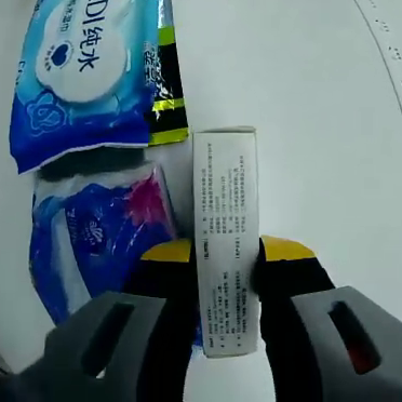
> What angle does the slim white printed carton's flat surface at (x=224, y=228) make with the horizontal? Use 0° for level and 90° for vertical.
10°
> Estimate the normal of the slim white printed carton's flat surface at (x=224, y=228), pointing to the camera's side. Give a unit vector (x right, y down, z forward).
(-0.03, -0.05, -1.00)
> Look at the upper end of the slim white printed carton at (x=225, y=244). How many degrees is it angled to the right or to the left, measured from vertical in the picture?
to the left by 1°
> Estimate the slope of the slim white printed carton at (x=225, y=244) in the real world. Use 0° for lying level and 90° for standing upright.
8°
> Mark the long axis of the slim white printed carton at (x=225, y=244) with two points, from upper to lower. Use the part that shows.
(x=223, y=128) and (x=226, y=358)
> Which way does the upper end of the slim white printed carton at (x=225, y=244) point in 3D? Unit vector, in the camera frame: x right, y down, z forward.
(0.01, -1.00, 0.04)
